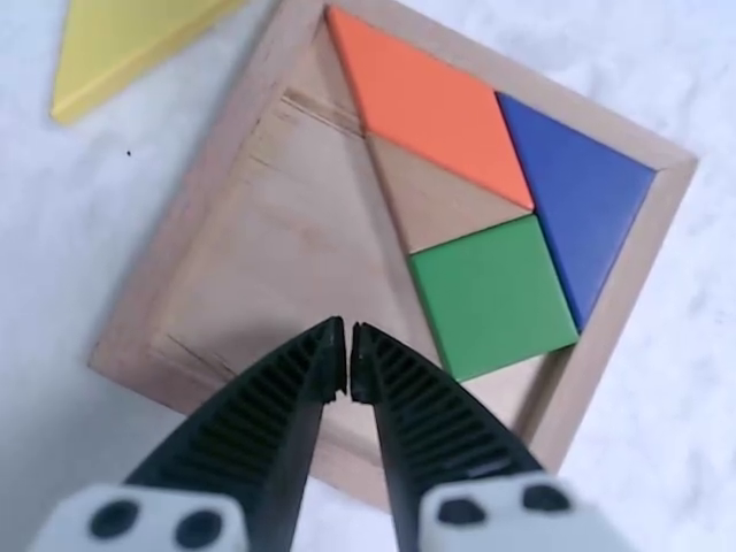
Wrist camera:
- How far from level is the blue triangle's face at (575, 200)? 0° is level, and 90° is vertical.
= 2°
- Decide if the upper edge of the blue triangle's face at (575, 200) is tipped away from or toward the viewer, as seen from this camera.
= away from the viewer
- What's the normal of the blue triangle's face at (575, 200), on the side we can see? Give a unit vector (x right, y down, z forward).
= x=0.05, y=-0.07, z=-1.00
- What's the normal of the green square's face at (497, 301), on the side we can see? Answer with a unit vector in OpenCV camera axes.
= x=0.00, y=-0.08, z=-1.00
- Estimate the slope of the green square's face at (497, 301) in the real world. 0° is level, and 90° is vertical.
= 2°
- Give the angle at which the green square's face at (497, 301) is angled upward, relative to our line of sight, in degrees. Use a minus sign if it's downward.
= 2
